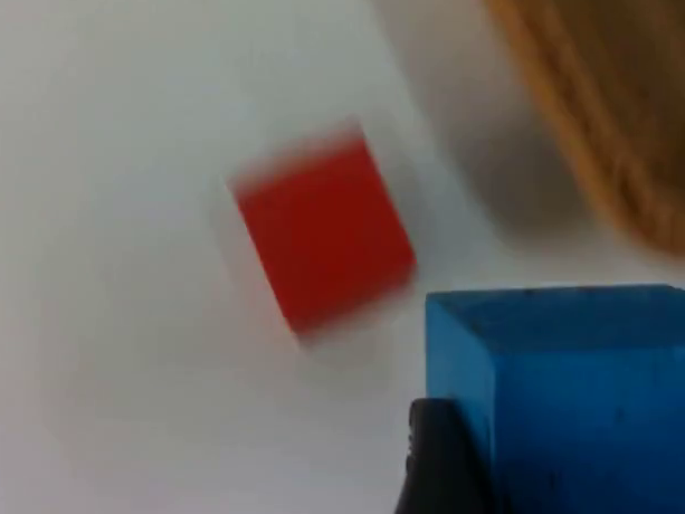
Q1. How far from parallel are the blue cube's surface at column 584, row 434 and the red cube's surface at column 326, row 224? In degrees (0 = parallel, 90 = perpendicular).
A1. 10°

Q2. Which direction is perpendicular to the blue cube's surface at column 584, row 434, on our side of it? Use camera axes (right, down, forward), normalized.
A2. x=0.01, y=0.07, z=-1.00

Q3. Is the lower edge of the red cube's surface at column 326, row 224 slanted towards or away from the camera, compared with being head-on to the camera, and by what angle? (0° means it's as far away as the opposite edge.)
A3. towards the camera by 8°

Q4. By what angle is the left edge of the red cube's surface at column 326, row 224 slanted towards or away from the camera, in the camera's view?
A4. away from the camera by 6°

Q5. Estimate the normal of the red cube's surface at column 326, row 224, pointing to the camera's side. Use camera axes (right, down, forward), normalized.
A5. x=-0.08, y=-0.09, z=-0.99

